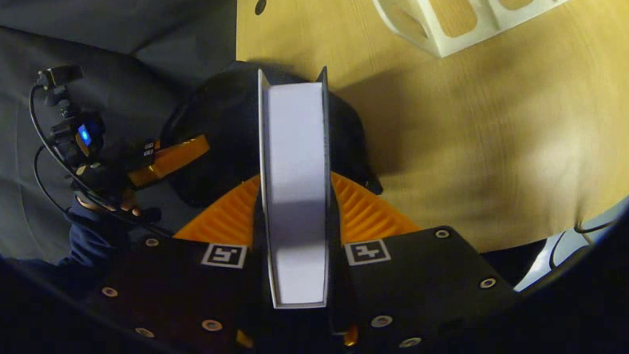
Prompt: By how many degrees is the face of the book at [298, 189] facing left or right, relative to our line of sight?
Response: 0°

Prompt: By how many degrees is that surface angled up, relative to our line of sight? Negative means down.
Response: -7

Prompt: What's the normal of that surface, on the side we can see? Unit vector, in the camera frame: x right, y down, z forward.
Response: [0.06, 0.07, -1.00]

